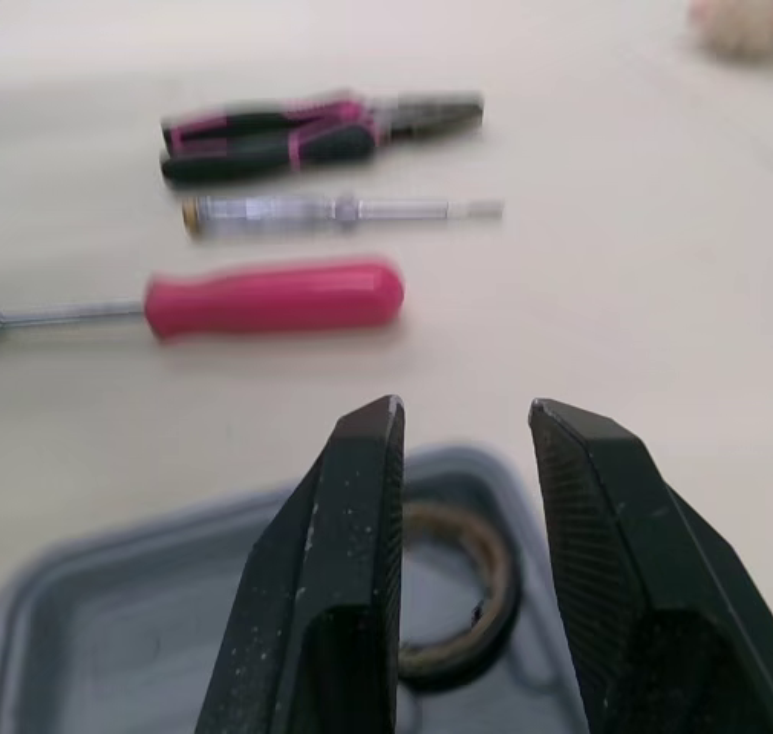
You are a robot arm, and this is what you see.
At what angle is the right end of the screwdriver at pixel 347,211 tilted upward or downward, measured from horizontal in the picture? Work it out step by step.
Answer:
Ends: right 502,208; left 183,215
Result: Up by 1°
